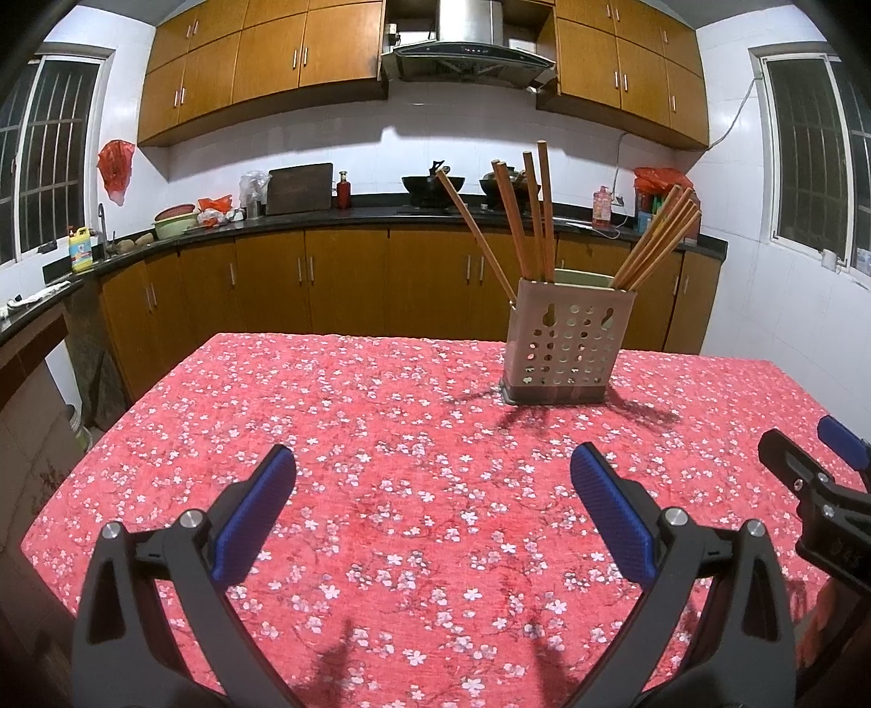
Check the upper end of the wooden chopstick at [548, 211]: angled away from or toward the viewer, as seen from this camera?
Toward.
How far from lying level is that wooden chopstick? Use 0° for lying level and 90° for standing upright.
66 degrees.
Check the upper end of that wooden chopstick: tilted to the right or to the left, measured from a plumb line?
Left.
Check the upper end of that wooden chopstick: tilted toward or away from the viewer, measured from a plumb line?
Toward.
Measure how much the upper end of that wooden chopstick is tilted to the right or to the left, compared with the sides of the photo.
4 degrees left.
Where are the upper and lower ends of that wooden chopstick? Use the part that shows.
[541, 140] and [550, 282]
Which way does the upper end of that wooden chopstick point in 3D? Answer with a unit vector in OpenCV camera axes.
[-0.22, -0.68, -0.70]
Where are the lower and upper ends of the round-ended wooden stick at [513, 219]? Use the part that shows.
[526, 280] and [498, 159]
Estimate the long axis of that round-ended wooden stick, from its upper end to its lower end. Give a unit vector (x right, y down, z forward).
[0.32, 0.60, 0.73]
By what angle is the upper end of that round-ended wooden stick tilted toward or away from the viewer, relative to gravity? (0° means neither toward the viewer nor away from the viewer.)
28 degrees toward.
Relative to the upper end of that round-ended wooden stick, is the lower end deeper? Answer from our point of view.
Yep.
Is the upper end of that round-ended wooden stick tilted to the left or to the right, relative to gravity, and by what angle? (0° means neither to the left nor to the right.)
17 degrees left.
